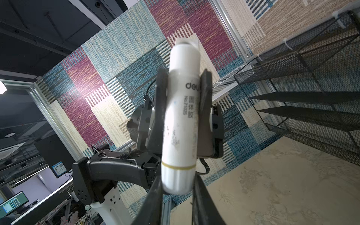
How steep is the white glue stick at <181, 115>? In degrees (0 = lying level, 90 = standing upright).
52°.
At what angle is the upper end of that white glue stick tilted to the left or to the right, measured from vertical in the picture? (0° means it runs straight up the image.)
4° right.
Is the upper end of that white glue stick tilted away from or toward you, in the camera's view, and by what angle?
2° away.
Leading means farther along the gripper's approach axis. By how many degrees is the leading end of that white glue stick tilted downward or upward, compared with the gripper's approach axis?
60° up.
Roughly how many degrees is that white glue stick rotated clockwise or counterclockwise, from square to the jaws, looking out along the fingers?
5° CW.
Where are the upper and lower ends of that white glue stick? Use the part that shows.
<187, 38> and <176, 194>
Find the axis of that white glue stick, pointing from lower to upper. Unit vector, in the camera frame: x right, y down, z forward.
[0.07, -1.00, 0.05]
